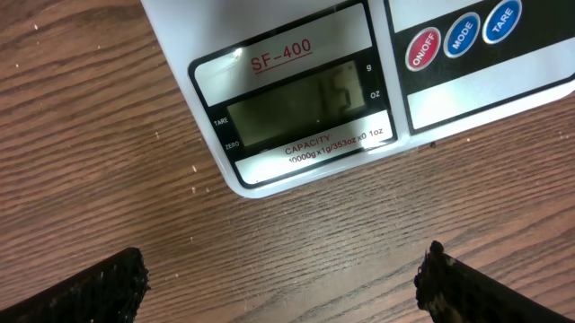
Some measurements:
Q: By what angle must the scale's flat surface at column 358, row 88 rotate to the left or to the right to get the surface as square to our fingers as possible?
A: Turn it to the left by 2 degrees.
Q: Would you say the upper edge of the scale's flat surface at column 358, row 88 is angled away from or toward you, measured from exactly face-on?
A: Toward me.
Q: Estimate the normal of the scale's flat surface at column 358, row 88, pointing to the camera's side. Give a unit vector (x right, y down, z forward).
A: x=0.03, y=0.39, z=-0.92
